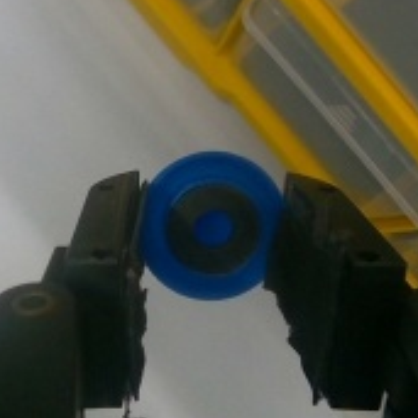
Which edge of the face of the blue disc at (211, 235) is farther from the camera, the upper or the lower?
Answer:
Lower.
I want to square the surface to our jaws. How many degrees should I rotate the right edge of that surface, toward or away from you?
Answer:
Turn it toward me by 7 deg.
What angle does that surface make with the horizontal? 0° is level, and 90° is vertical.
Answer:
26 deg.
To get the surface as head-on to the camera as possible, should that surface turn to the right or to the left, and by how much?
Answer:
Turn it left by 13 deg.
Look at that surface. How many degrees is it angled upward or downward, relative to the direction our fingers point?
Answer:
Down by 2 deg.
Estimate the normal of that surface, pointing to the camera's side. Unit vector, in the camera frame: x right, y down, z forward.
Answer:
x=0.21, y=0.37, z=-0.90
